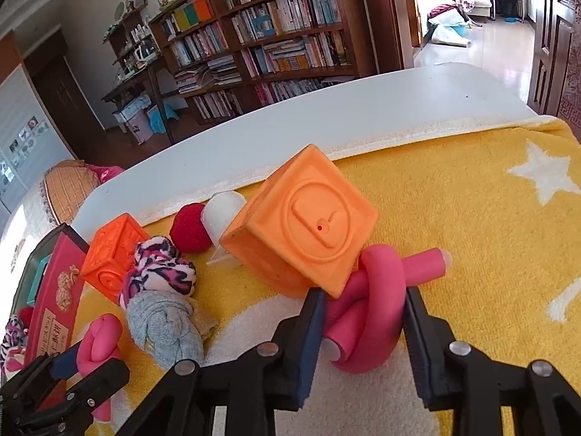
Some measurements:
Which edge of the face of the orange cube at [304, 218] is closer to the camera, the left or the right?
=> left
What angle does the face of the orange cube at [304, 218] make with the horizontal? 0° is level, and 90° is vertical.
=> 54 degrees
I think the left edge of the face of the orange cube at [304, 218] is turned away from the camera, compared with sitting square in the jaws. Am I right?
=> no
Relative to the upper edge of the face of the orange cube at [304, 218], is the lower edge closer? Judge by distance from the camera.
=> yes
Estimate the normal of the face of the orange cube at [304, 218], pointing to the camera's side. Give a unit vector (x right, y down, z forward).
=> x=0.41, y=-0.28, z=-0.87
